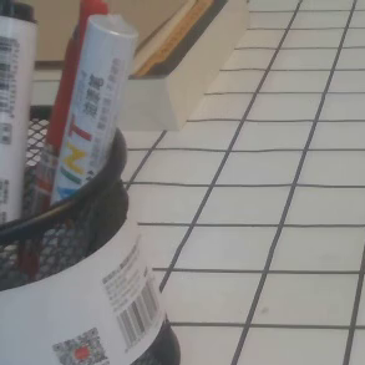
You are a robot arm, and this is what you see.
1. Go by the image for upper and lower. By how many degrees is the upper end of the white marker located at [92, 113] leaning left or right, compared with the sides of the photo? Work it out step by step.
Ends: upper [118, 15]; lower [67, 207]
Result: 15 deg right.
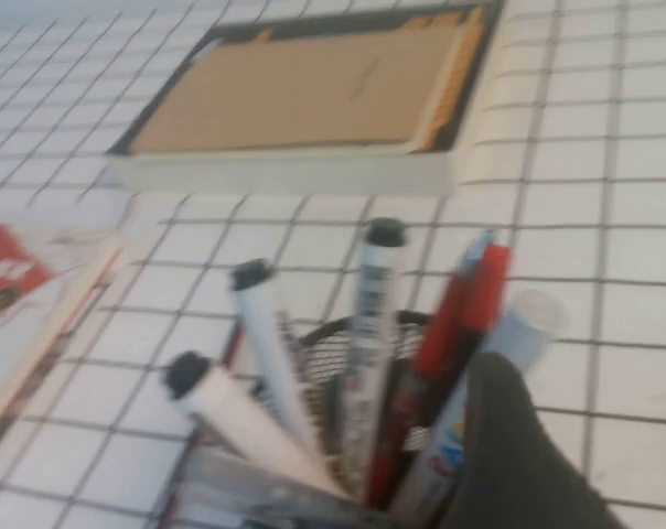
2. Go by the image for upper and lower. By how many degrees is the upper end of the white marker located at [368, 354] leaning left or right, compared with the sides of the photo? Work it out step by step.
Ends: upper [385, 218]; lower [350, 498]
Result: 7 deg right.
